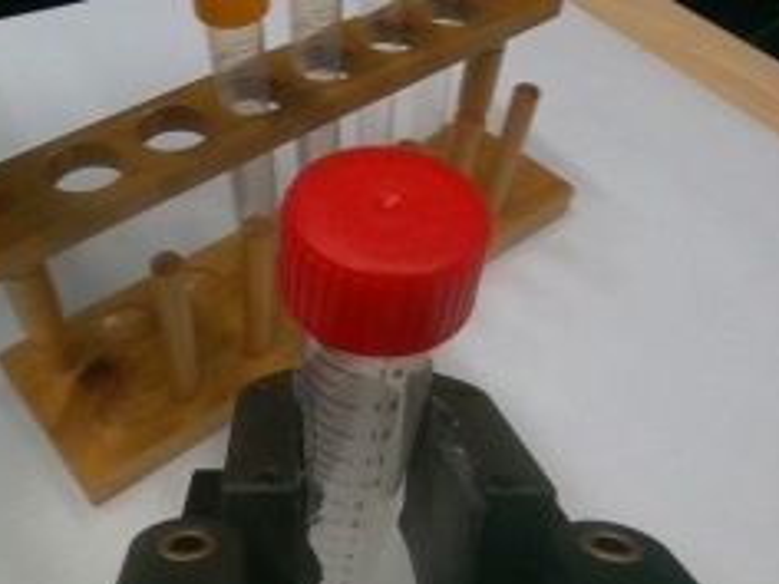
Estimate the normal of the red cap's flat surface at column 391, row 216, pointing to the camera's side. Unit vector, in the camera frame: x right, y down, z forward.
x=0.11, y=-0.65, z=-0.76

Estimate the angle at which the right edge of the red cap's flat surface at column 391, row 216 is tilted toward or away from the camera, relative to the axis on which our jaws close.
Toward by 1 degree

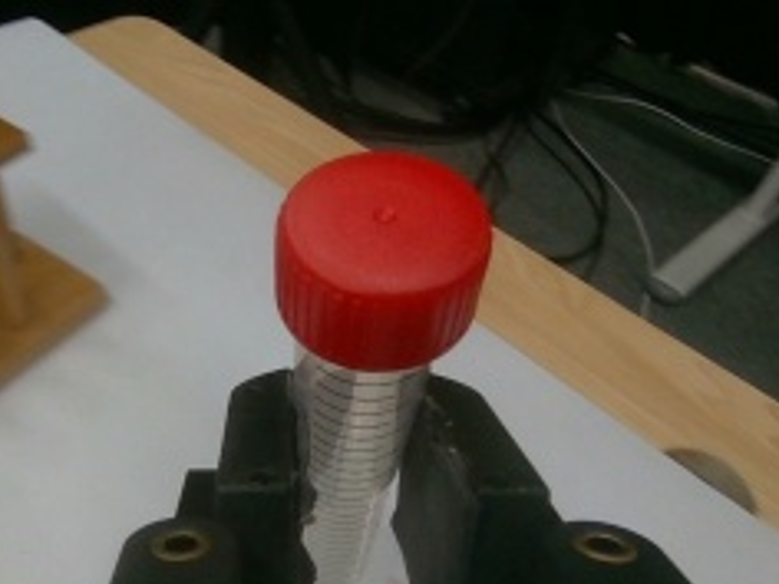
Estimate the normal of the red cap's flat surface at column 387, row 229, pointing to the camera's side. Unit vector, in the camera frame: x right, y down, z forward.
x=0.03, y=-0.60, z=-0.80

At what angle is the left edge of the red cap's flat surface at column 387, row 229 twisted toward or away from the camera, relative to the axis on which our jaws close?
Away by 6 degrees

